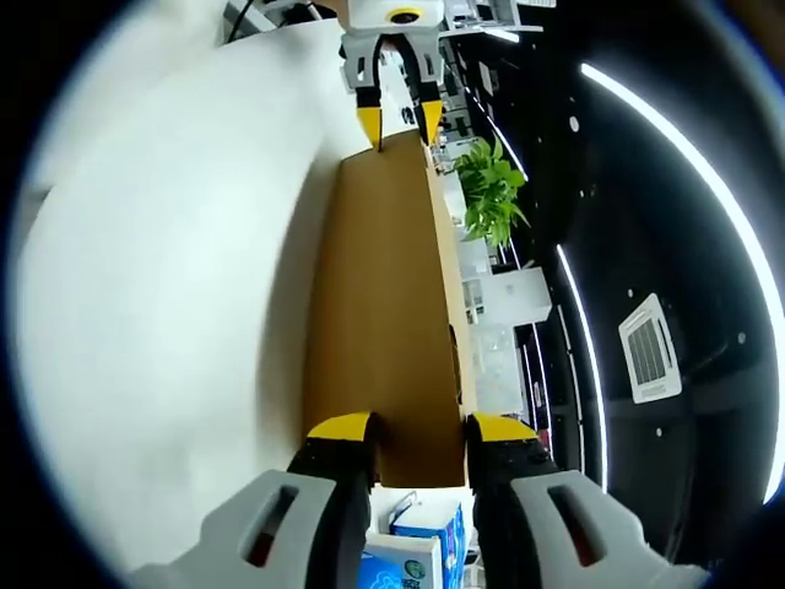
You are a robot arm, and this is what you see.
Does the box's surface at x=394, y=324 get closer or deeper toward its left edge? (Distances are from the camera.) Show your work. Normal (right, down, forward): [-0.45, -0.38, -0.81]
Result: deeper
